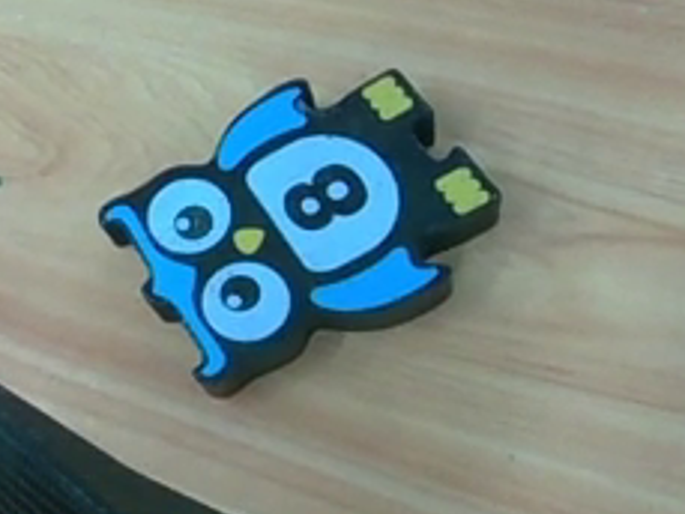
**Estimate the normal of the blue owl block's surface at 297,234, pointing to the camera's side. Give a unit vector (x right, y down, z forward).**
x=-0.06, y=-0.27, z=-0.96

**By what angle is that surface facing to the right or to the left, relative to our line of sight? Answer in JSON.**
{"direction": "left", "degrees": 5}

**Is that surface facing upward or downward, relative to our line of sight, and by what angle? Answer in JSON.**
{"direction": "up", "degrees": 16}

